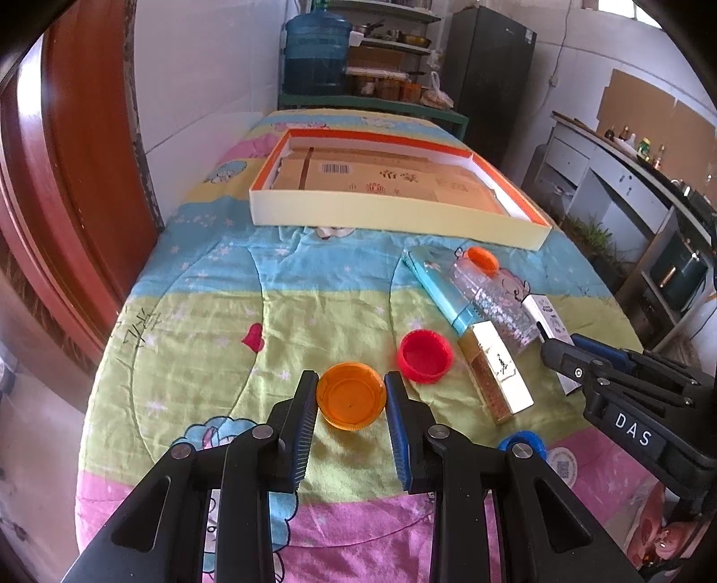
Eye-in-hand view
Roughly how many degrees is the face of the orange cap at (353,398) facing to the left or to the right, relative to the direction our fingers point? 6° right
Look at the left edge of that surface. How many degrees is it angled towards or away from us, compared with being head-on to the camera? 6° towards
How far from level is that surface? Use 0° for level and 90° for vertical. 24°
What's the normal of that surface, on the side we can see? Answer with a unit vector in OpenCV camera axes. (0.13, -0.33, -0.94)
